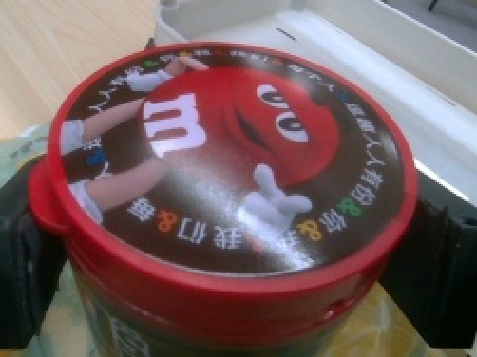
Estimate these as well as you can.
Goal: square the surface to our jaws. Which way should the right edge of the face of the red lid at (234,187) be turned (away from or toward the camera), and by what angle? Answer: Turn it 2° toward the camera.
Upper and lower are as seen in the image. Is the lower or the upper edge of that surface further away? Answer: Upper.
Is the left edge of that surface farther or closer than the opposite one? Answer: Closer.
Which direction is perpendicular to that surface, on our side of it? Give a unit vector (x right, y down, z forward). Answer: [0.16, -0.65, -0.74]
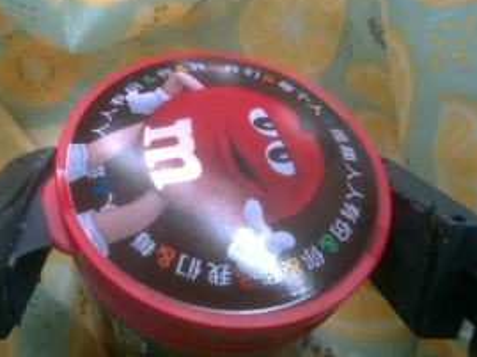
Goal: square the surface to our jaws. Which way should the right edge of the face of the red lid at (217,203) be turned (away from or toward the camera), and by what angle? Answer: Turn it 2° toward the camera.
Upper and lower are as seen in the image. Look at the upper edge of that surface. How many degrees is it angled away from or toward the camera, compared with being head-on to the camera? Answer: 29° away.
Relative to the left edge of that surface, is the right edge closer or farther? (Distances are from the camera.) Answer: Farther.
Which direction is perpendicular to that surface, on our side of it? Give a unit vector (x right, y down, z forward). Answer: [0.20, -0.54, -0.82]
